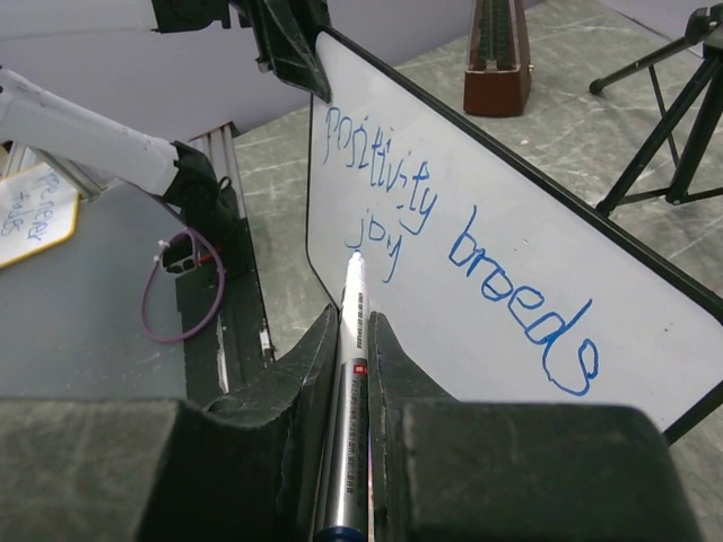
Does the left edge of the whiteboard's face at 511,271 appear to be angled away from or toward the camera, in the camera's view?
away
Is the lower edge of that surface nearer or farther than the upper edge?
farther
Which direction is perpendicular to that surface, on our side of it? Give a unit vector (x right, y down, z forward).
(-0.86, 0.22, -0.45)
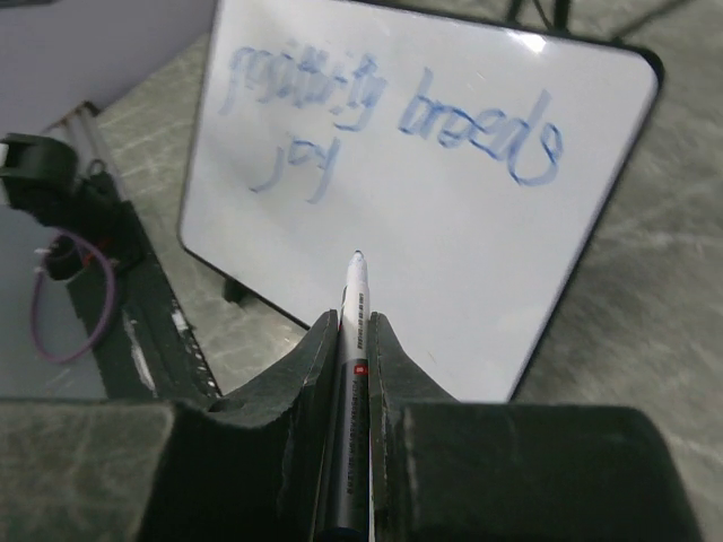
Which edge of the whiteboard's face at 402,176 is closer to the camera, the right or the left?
right
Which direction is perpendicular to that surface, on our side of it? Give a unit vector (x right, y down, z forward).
(-0.54, 0.12, -0.83)
